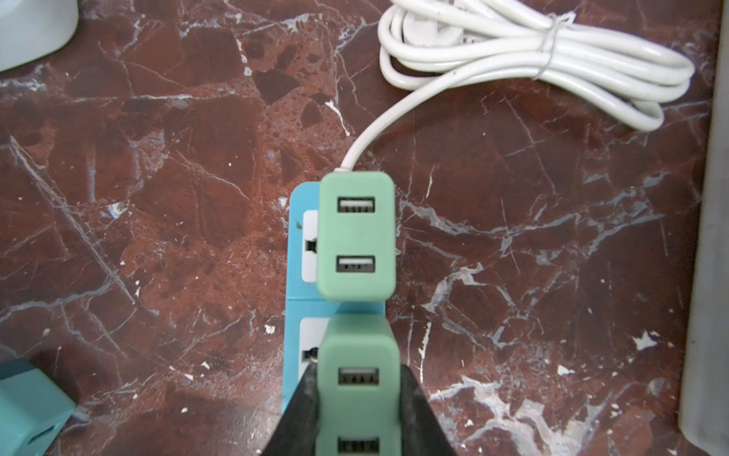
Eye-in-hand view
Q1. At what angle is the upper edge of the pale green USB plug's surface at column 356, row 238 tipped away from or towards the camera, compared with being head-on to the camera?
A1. away from the camera by 6°

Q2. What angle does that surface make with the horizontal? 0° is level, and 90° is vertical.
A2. 2°

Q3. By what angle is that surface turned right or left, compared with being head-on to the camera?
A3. left by 3°

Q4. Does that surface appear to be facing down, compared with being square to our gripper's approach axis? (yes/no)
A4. no

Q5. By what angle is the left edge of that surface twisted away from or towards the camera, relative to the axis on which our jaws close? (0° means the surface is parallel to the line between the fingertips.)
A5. away from the camera by 4°

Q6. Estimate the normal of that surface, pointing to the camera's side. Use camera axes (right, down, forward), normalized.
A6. (-0.01, -0.14, -0.99)

